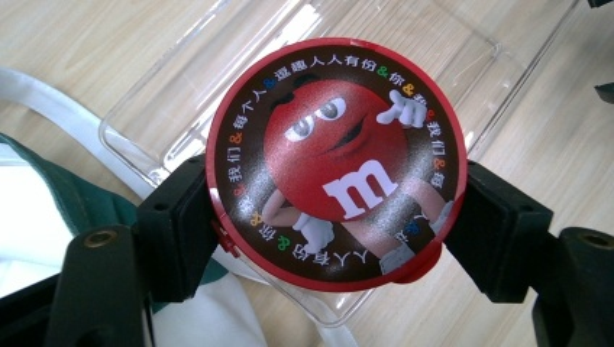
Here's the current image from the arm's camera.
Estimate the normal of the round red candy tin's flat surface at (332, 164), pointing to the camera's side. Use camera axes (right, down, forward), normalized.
x=0.01, y=-0.12, z=-0.99
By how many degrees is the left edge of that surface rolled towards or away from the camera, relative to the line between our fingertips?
0 degrees
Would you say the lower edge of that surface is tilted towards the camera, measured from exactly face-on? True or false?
true
